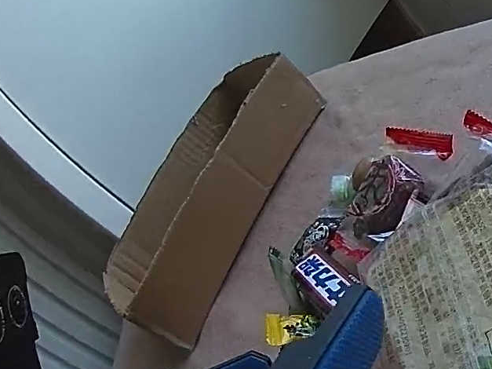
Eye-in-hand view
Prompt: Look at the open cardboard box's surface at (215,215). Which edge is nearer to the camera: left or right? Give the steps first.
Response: Normal (right, down, forward): [0.46, 0.09, -0.88]
Result: left

